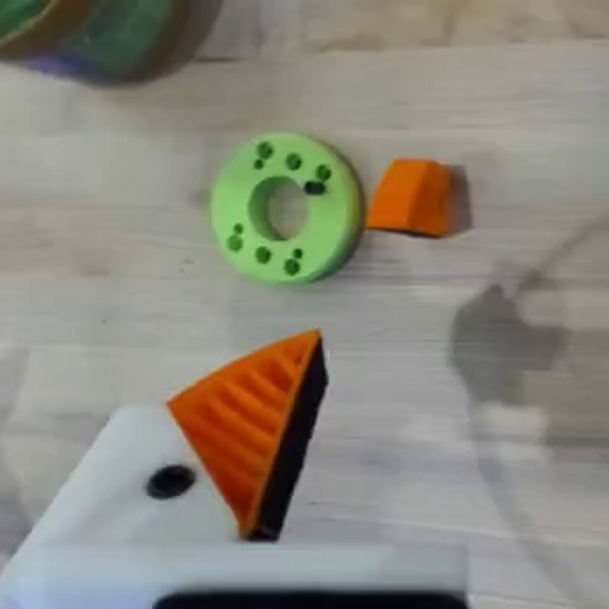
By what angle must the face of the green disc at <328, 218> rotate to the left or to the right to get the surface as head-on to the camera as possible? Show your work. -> Normal (right, down, forward): [-0.43, 0.04, -0.90]
Result: turn it 24° right
